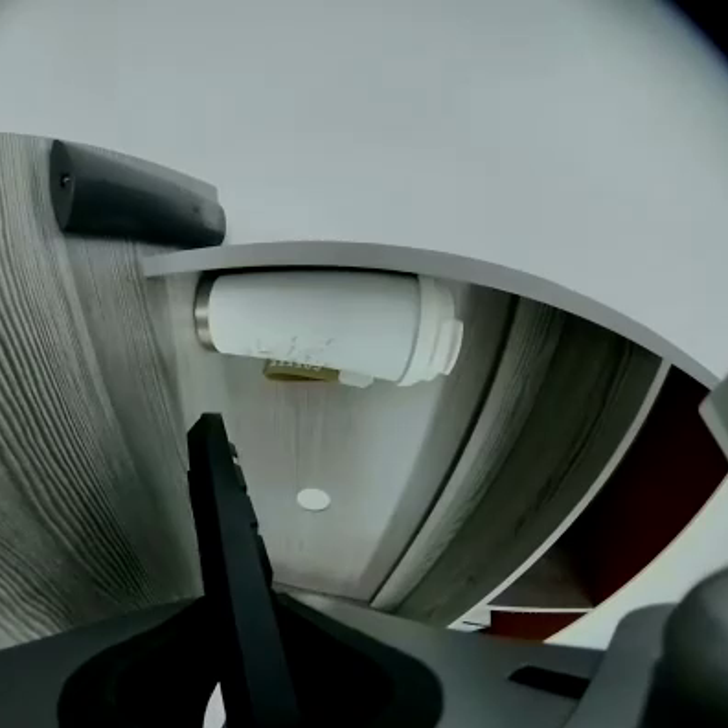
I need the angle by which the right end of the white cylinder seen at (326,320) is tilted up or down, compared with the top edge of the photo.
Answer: down by 6°
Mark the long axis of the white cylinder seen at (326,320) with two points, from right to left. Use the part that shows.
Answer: (460,342) and (197,315)
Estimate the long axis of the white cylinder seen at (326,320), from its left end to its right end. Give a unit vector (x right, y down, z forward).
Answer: (0.99, 0.16, 0.03)
